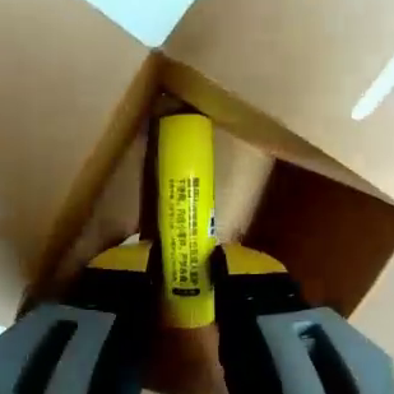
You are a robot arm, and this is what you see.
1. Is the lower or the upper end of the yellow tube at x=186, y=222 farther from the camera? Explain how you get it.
Ends: upper x=184, y=115; lower x=189, y=328
Axis, lower to upper (right, down, forward): (-0.02, -0.99, -0.12)
Result: lower
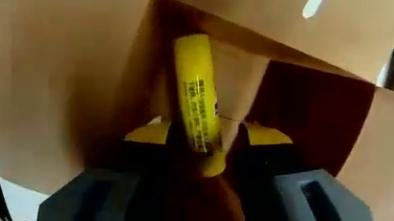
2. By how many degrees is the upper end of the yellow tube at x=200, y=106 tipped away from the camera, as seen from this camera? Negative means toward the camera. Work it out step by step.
Ends: upper x=189, y=35; lower x=211, y=177
Axis, lower to upper (right, down, forward): (-0.14, -0.94, -0.31)
Result: -20
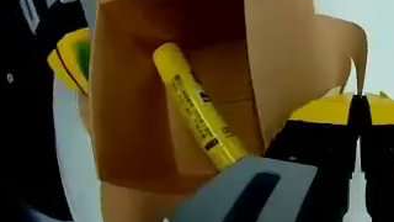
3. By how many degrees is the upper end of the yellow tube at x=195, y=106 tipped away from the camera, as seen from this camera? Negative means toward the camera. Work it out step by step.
Ends: upper x=162, y=45; lower x=235, y=162
Axis, lower to upper (right, down, forward): (-0.48, -0.81, 0.33)
Result: 22
